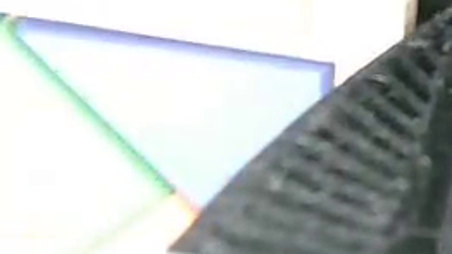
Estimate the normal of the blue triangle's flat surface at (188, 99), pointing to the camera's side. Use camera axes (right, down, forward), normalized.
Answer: x=-0.40, y=0.47, z=-0.78
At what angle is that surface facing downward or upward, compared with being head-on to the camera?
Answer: 30° down
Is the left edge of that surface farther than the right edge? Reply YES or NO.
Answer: YES
